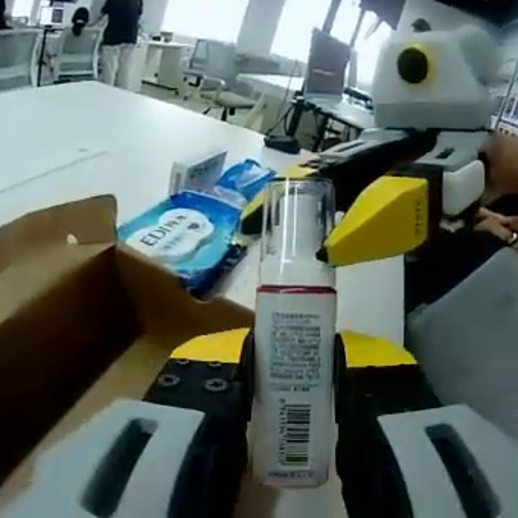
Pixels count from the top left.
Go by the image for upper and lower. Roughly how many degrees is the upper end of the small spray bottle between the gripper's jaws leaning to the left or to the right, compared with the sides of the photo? Right by 2°
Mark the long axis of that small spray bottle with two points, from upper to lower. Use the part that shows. 298,179 and 289,487
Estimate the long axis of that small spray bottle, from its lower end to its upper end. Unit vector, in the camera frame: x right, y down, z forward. (0.06, -0.99, 0.15)
